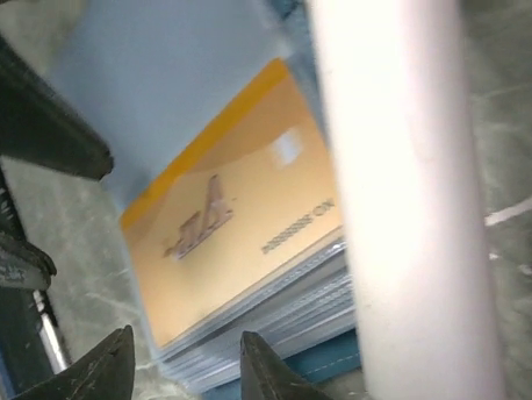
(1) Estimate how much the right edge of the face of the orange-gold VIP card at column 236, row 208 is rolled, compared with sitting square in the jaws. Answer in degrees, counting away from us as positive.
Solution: -44
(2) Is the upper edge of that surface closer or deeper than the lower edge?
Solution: deeper
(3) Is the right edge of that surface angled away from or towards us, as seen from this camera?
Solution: towards
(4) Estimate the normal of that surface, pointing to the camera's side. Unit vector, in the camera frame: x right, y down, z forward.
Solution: [-0.61, -0.14, -0.78]
